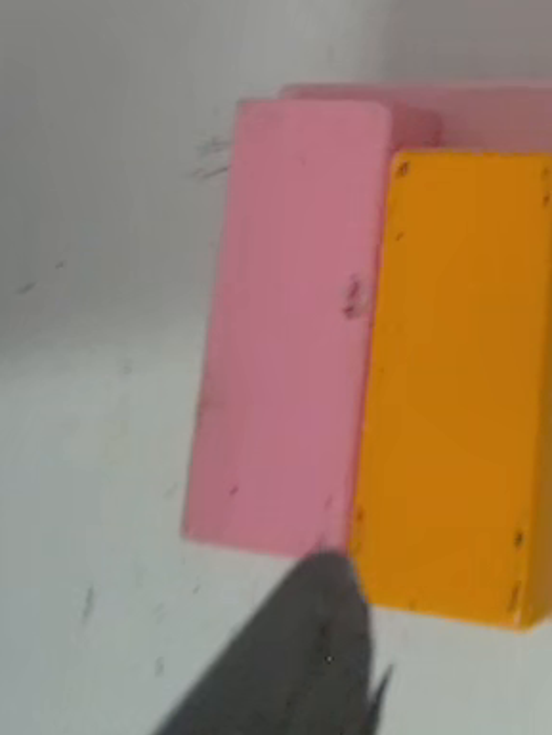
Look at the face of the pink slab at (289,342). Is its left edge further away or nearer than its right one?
further away
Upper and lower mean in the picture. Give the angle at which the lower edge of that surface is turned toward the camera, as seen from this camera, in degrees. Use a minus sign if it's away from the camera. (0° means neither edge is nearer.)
-1
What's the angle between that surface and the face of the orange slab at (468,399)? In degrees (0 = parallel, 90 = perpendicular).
4 degrees
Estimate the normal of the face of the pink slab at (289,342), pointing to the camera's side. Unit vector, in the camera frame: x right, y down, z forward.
x=-0.59, y=0.02, z=-0.80
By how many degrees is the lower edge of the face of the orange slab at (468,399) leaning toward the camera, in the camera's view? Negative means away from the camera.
-5
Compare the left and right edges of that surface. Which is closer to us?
the right edge
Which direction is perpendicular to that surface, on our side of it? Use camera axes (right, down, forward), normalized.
x=-0.54, y=0.05, z=-0.84
